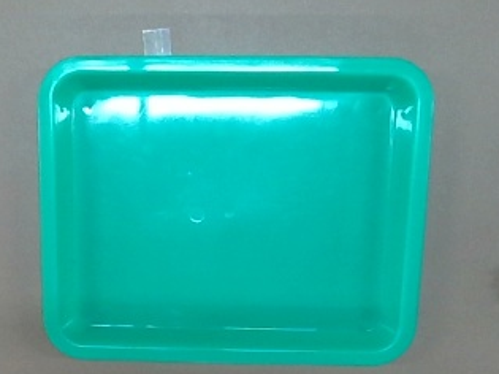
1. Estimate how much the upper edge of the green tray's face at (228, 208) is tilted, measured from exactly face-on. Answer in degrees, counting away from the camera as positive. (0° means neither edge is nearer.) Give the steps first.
Normal (right, down, forward): [0.08, 0.06, -0.99]
Result: -5
